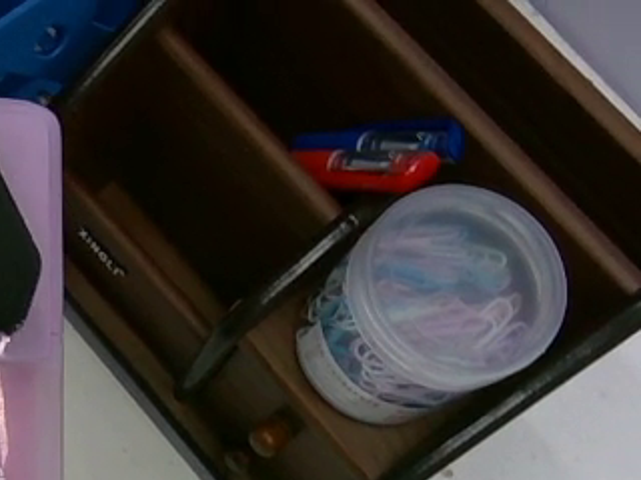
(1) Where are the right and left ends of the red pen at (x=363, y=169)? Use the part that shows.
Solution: (x=439, y=175) and (x=291, y=164)
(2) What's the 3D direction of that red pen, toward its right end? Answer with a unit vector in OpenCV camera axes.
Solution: [0.76, 0.16, -0.63]
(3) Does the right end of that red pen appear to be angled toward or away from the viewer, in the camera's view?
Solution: toward
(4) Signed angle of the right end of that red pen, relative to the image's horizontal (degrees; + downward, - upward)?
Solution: 4
